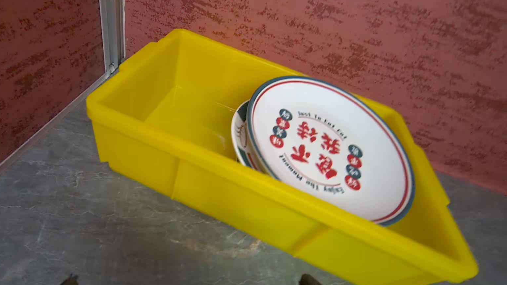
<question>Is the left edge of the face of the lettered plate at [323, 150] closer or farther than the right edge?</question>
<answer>Closer</answer>
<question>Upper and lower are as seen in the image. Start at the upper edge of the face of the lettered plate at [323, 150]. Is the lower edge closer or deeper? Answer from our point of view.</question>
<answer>Closer</answer>
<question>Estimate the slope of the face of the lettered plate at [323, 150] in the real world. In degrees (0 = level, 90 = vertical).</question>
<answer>10 degrees</answer>
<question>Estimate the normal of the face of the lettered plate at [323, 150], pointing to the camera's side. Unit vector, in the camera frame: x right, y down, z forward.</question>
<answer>x=0.38, y=-0.57, z=-0.73</answer>
